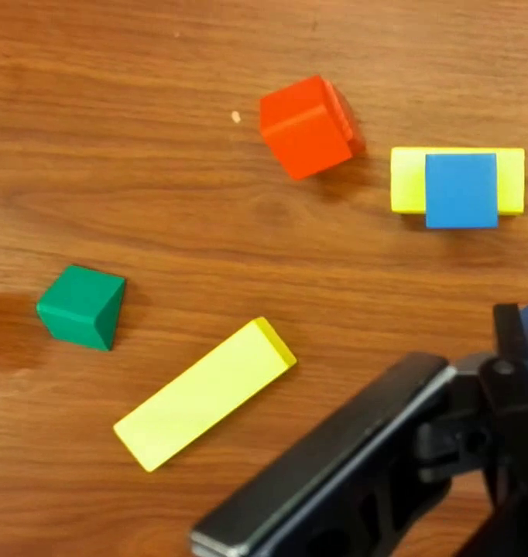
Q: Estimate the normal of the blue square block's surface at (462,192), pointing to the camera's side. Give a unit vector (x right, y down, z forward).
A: [-0.33, 0.08, -0.94]
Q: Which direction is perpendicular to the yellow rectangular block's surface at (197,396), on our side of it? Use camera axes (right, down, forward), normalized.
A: [-0.34, 0.09, -0.94]
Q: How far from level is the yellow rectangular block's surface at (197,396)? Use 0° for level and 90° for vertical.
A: 2 degrees
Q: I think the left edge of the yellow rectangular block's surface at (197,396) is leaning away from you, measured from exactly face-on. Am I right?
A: yes
